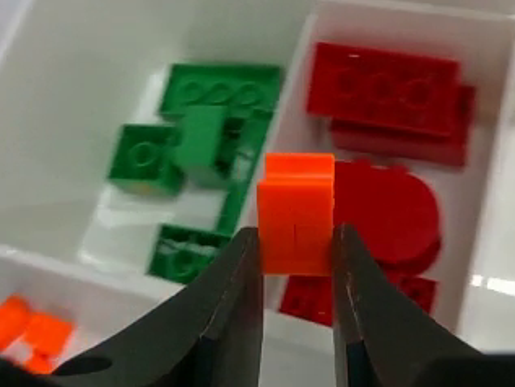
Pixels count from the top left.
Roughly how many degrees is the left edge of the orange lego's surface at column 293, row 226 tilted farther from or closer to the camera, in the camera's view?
7° closer to the camera

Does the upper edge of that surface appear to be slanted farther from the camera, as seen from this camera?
No

